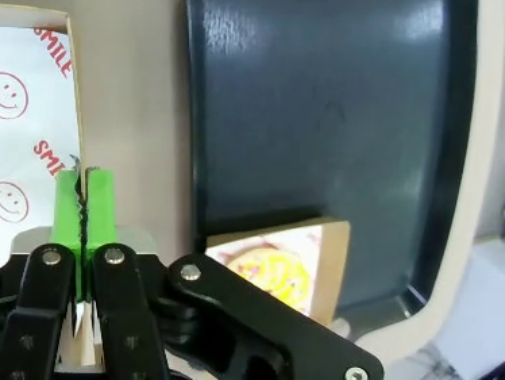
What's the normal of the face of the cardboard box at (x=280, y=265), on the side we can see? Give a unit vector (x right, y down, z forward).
[0.40, 0.27, -0.88]

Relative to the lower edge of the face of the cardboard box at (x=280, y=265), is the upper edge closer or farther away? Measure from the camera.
Closer

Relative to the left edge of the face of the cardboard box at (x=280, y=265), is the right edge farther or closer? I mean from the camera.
Farther

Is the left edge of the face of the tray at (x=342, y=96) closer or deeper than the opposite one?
Closer

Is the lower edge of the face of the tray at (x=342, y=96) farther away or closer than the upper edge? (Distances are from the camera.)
Farther away

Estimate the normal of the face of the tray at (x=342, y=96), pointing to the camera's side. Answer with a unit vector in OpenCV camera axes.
[0.34, 0.42, -0.84]

